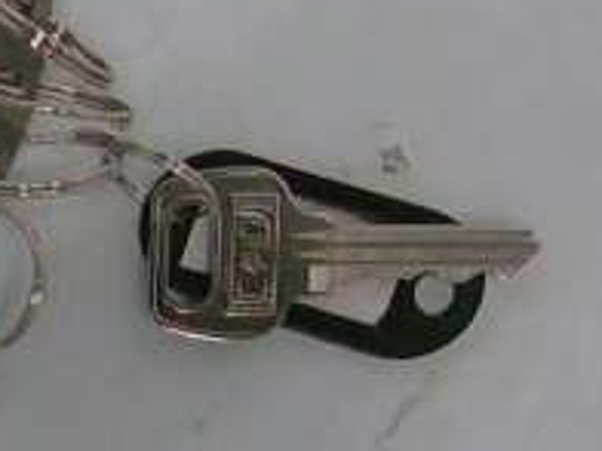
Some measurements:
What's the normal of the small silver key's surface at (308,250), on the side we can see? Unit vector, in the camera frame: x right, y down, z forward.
[0.35, -0.15, -0.92]
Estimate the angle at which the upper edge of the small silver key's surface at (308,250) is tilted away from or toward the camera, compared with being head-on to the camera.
away from the camera by 8 degrees
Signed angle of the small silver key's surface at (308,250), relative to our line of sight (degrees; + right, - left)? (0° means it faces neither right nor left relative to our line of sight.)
21
